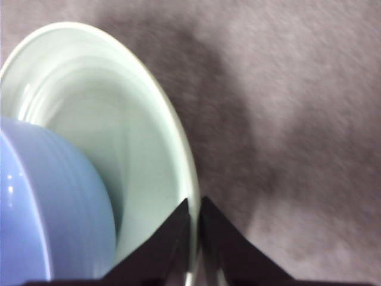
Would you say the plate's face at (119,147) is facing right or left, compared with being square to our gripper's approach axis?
Left
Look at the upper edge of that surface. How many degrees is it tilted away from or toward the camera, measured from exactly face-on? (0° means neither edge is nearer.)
Toward by 6°
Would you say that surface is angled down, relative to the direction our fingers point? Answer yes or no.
No
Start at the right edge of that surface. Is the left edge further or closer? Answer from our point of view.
Further
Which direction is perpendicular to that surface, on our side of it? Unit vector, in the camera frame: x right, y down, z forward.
(-0.47, 0.07, -0.88)
